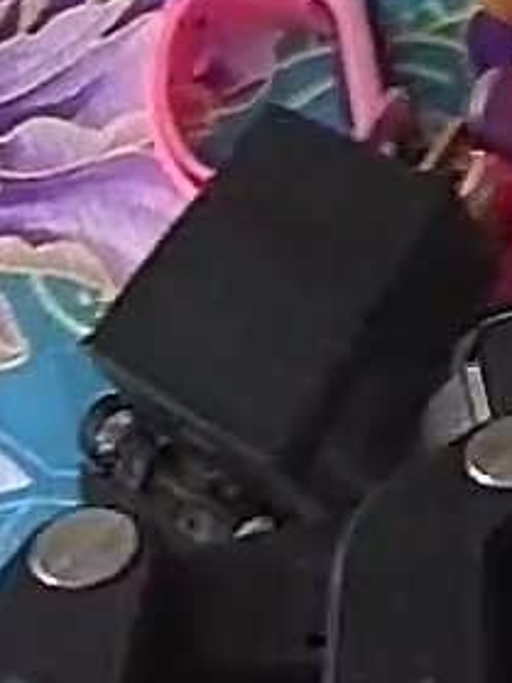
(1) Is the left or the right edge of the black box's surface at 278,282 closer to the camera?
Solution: right
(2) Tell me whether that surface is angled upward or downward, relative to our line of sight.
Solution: up
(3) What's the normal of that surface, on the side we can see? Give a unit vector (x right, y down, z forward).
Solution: [-0.33, -0.52, -0.79]
